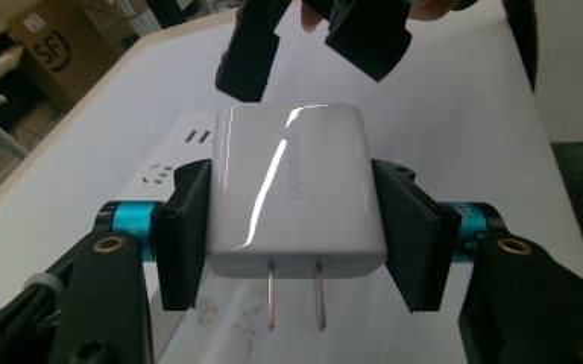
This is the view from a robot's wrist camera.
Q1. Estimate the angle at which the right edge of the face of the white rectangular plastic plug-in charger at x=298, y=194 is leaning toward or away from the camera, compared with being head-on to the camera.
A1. 8° away

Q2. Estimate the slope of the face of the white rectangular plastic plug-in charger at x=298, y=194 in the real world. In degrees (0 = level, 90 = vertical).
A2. 27°

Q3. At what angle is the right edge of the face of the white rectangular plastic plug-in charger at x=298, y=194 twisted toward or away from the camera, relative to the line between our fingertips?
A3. 2° away

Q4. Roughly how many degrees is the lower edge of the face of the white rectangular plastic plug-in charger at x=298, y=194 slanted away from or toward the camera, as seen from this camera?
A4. 26° toward

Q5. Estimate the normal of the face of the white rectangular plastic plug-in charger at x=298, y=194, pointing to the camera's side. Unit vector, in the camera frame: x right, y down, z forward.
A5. x=0.11, y=-0.47, z=-0.88

